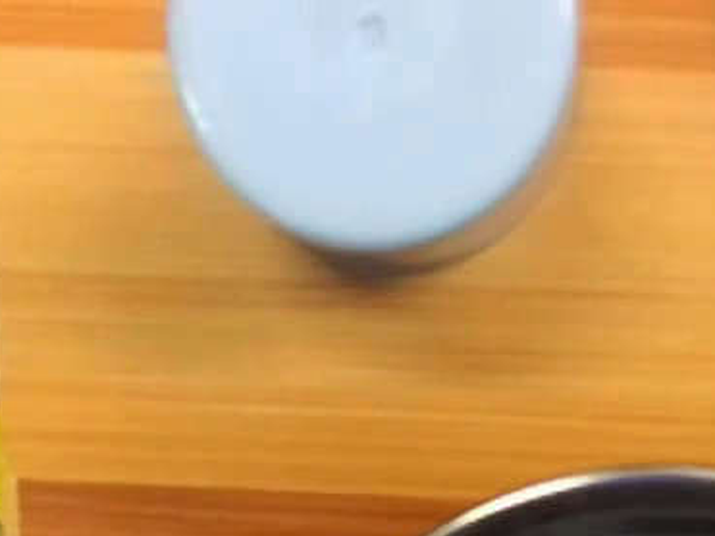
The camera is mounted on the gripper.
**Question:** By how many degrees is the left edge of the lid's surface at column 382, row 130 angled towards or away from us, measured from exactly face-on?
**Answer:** 2° away.

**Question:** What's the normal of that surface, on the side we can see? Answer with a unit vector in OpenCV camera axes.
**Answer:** x=-0.06, y=0.05, z=-1.00

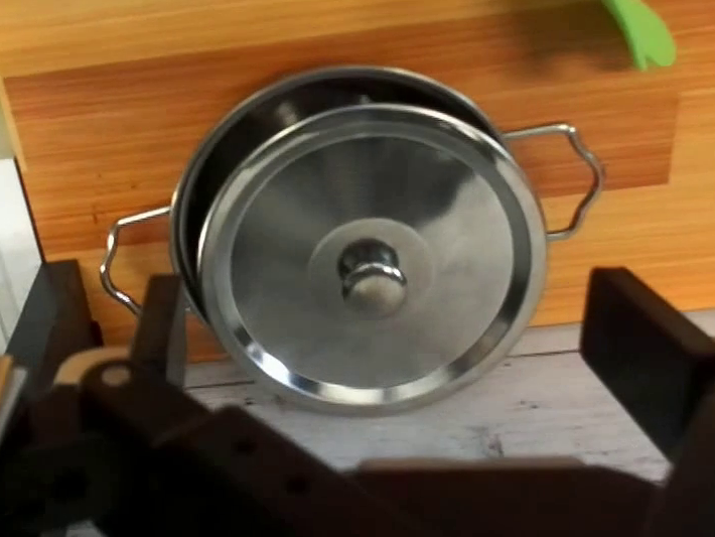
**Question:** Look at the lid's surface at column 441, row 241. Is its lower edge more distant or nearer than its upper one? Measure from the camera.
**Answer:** More distant.

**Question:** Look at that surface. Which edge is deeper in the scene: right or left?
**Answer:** Right.

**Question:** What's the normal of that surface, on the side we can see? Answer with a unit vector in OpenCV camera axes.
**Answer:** x=0.14, y=0.49, z=-0.86

